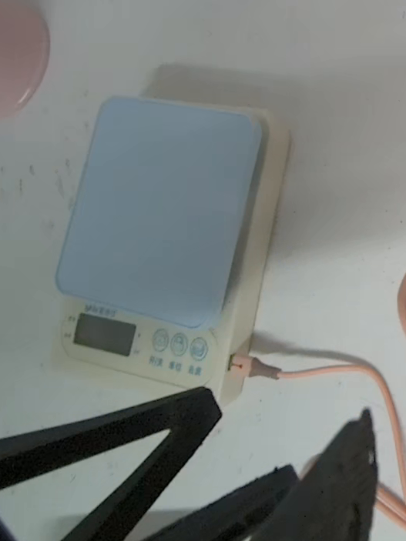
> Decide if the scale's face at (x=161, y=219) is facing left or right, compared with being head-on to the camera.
left
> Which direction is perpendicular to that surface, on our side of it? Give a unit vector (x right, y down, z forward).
(-0.67, -0.01, -0.74)
